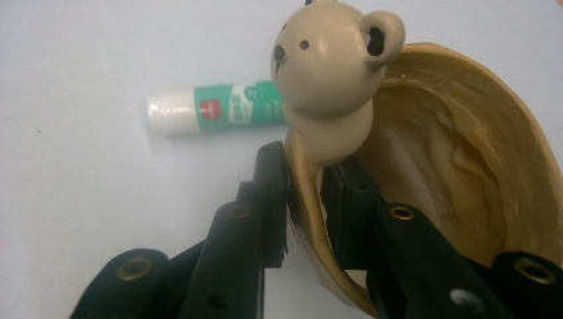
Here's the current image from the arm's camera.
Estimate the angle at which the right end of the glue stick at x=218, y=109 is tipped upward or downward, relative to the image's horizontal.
Upward by 8°.
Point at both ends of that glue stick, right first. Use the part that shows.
x=282, y=100 and x=149, y=118
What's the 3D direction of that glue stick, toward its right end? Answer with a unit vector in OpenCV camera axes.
(0.99, -0.14, 0.08)
